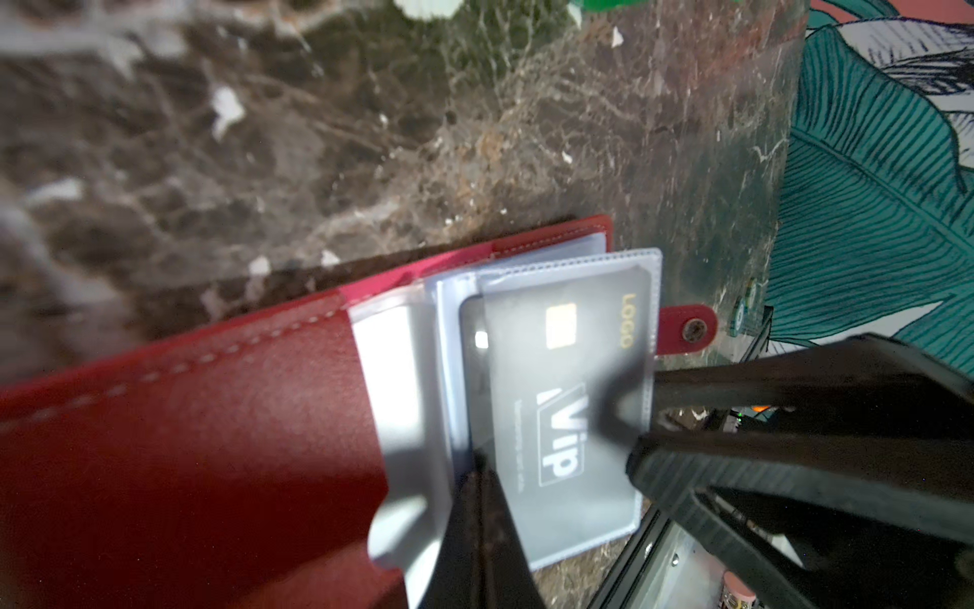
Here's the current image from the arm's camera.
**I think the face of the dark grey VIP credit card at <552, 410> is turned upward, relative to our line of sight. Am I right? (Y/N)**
N

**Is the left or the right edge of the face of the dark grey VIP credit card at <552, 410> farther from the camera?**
The right edge.

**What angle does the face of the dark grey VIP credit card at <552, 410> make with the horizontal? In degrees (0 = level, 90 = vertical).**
27°.

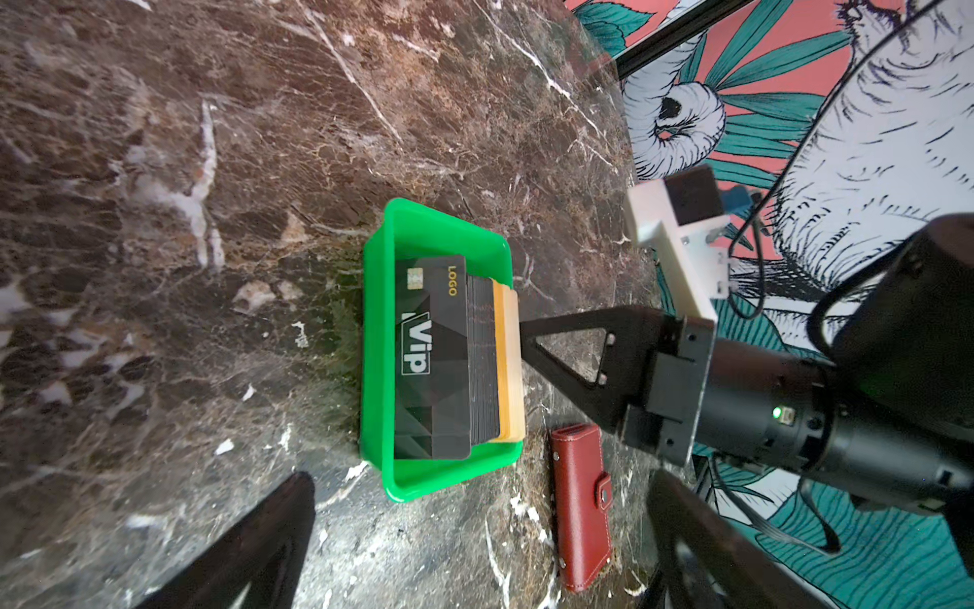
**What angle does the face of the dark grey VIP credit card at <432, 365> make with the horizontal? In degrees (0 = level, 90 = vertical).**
50°.

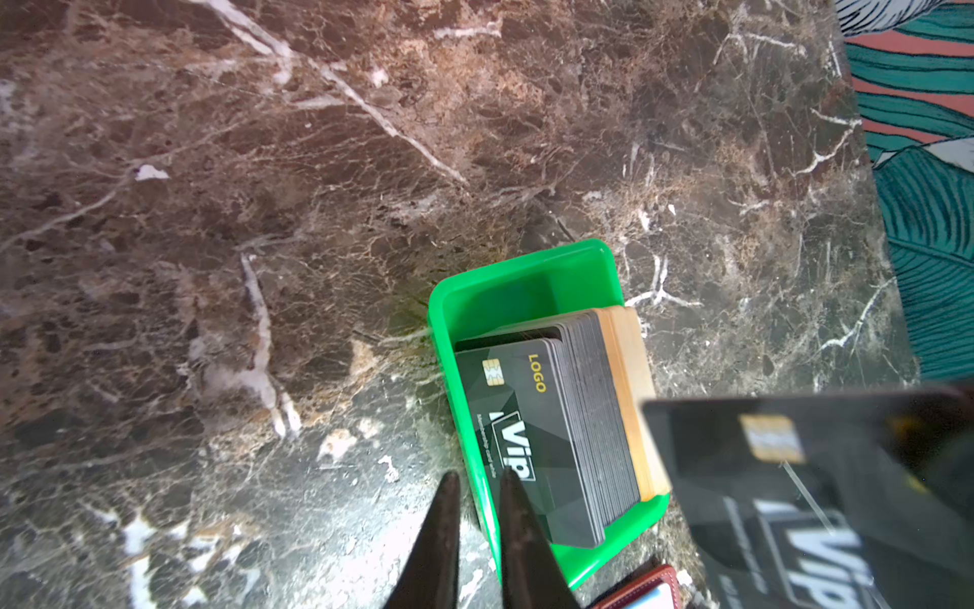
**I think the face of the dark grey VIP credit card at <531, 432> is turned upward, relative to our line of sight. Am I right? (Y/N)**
N

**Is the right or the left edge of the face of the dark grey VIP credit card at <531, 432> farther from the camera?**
The left edge.

